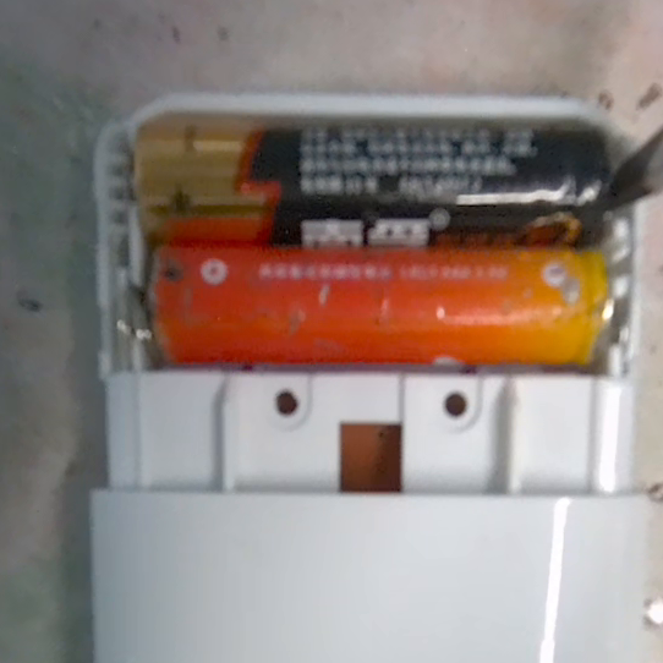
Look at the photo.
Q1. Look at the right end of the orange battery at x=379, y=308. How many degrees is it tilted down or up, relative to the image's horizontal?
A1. 0 deg

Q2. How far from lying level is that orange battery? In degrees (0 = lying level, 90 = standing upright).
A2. 2 deg

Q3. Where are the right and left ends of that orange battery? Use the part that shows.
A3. x=610, y=307 and x=150, y=310

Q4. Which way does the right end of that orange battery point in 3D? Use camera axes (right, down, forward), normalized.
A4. (1.00, -0.01, -0.01)

